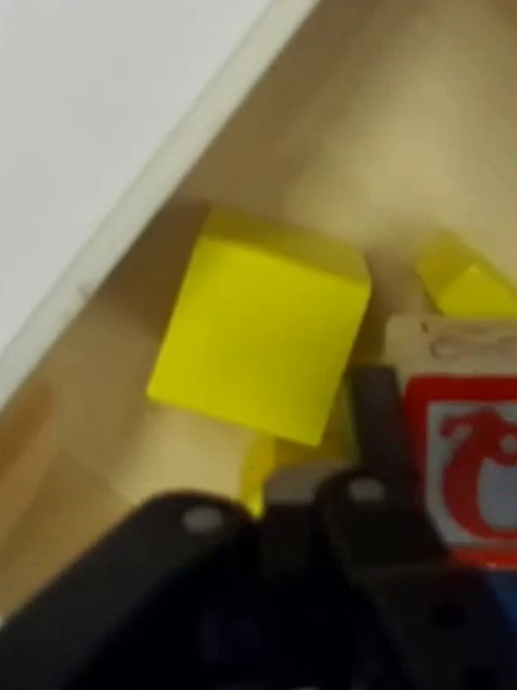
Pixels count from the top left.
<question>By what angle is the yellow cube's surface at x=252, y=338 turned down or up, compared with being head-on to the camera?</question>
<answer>down by 21 deg</answer>
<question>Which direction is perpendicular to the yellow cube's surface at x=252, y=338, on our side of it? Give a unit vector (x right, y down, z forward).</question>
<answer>(-0.04, 0.36, -0.93)</answer>
